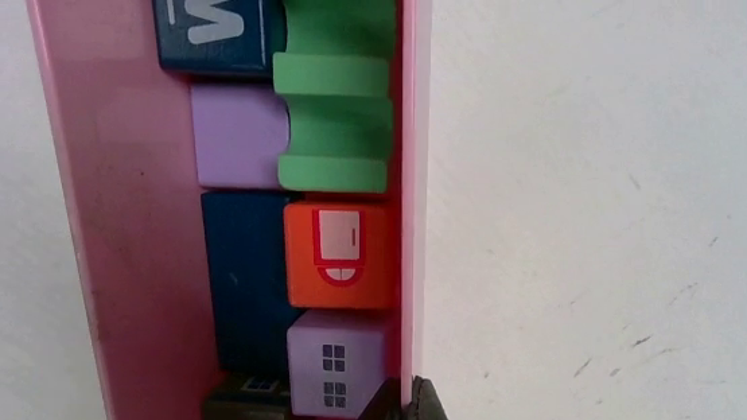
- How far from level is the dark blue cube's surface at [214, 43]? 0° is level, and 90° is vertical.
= 23 degrees
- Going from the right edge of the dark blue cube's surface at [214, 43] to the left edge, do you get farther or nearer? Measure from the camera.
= farther
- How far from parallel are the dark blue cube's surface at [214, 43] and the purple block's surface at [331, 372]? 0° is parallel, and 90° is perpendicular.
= 7 degrees
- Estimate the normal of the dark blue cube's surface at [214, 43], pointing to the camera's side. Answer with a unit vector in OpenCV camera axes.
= x=-0.12, y=0.16, z=-0.98
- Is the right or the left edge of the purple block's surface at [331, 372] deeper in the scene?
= left
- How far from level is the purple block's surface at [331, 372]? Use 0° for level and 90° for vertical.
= 23 degrees
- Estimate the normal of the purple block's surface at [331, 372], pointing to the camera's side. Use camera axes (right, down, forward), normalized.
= x=-0.15, y=0.05, z=-0.99
